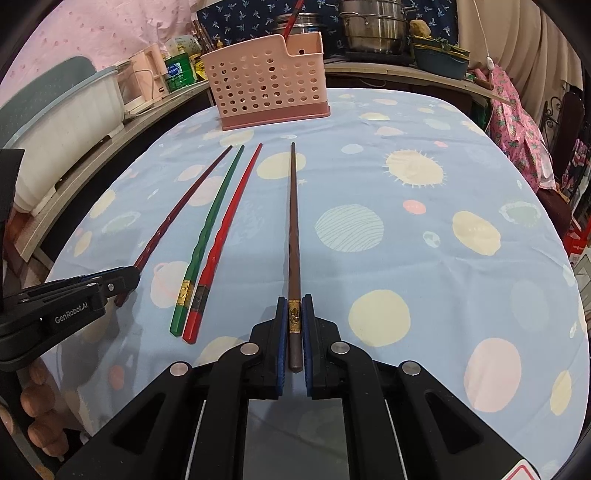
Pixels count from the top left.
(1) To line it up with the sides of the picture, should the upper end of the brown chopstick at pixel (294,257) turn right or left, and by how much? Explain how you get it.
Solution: Ends: upper (293,142); lower (295,372)
Result: turn it right by 1°
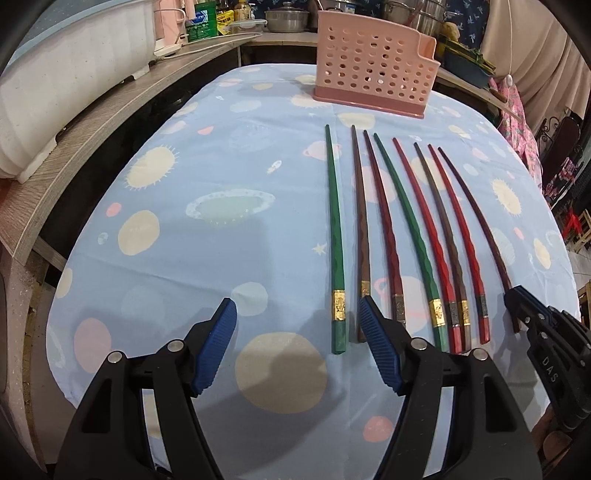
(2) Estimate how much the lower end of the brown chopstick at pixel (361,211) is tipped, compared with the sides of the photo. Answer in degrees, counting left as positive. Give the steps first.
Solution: Ends: lower (364,298); upper (352,126)
Result: -4
